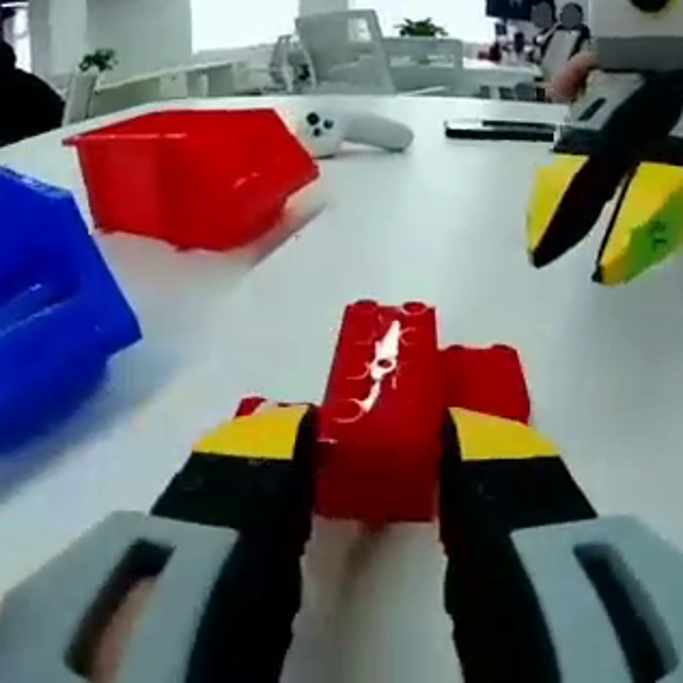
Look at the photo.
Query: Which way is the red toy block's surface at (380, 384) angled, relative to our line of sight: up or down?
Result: up
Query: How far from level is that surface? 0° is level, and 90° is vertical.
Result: 4°
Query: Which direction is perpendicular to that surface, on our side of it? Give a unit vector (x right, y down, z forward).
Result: (0.03, -0.80, -0.60)
